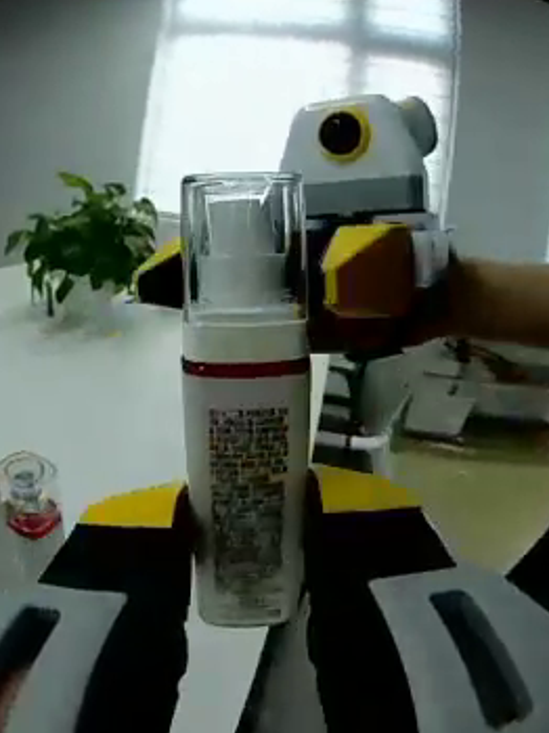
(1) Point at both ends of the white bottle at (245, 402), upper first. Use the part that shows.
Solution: (240, 175) and (248, 625)
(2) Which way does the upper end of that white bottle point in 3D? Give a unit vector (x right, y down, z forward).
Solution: [-0.01, -0.98, -0.20]
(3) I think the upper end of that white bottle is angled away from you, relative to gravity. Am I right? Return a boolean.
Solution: True
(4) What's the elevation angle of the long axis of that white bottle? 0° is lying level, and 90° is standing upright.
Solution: 76 degrees
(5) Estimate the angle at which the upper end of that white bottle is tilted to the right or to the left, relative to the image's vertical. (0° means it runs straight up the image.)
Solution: Left by 1 degree
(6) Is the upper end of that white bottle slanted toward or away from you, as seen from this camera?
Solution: Toward
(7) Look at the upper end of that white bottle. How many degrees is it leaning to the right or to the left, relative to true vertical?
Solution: Left by 10 degrees
